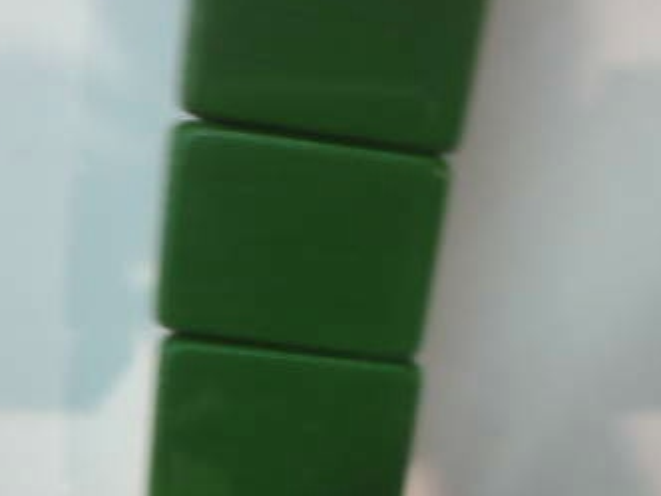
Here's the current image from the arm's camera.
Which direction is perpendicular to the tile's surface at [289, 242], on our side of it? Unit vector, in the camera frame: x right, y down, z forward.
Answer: [-0.04, 0.12, -0.99]
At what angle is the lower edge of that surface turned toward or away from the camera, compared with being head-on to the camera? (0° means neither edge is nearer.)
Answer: 6 deg away from the camera.
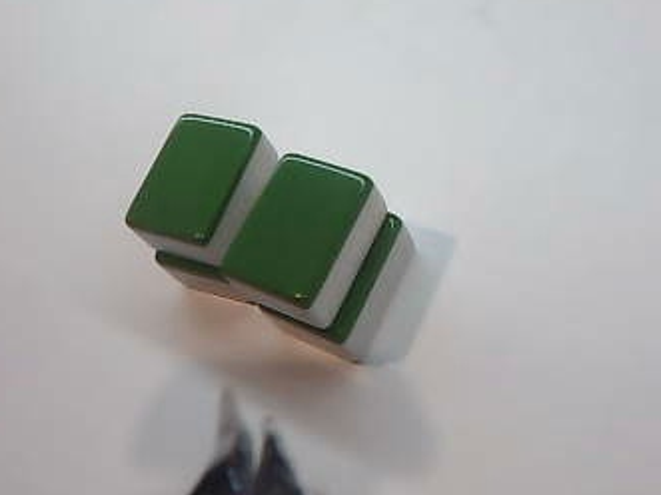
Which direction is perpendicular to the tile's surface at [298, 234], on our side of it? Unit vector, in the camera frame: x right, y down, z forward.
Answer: [-0.31, -0.41, -0.86]
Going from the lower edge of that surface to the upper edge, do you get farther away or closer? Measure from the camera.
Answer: Farther away.
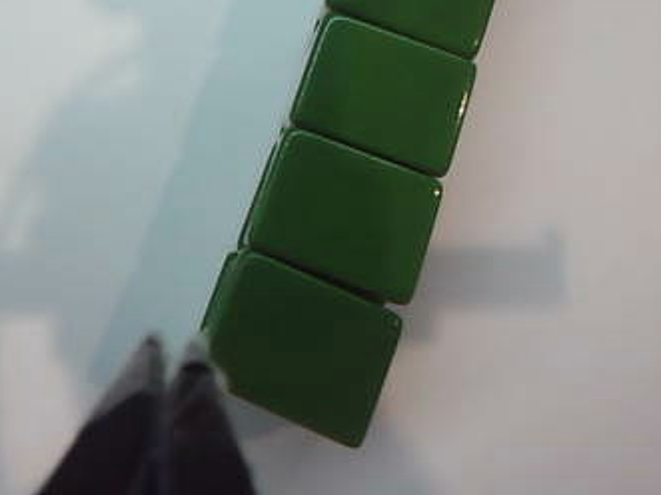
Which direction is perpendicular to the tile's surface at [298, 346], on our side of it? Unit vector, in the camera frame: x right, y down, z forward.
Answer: [0.12, -0.02, -0.99]
